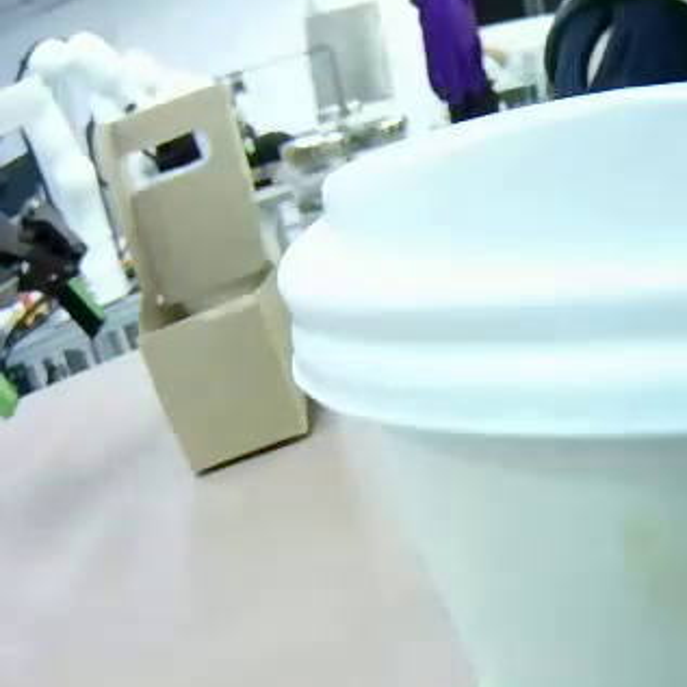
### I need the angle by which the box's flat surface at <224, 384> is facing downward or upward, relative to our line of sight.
20° downward.

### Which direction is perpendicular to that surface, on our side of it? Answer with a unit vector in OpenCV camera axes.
[0.04, 0.29, -0.95]

